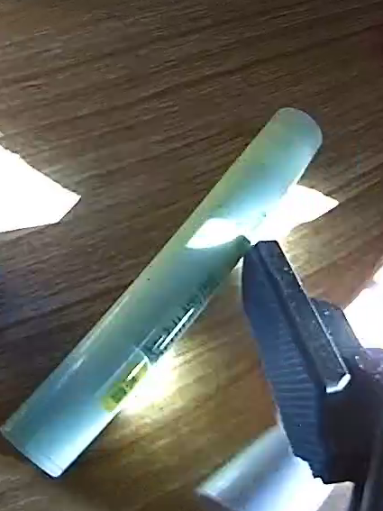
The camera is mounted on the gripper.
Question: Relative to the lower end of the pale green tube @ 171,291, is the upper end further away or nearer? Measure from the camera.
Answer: further away

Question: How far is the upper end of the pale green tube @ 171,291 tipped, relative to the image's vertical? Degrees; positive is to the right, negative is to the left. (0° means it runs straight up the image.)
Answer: 39

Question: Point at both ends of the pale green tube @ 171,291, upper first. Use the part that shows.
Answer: 306,114 and 25,455

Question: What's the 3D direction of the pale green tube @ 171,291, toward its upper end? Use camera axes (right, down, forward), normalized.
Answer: [0.59, -0.74, 0.33]

